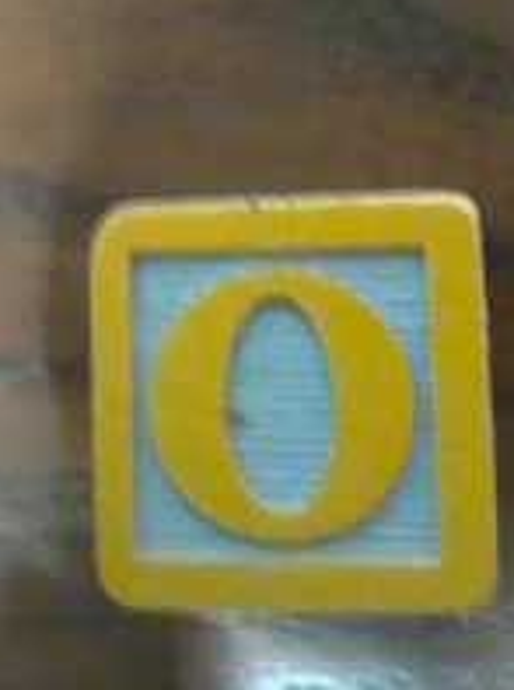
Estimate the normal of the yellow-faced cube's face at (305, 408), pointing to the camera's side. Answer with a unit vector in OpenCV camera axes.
[-0.15, 0.14, -0.98]

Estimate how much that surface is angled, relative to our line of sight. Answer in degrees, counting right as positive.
-6

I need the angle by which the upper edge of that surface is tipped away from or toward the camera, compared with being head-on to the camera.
toward the camera by 11 degrees

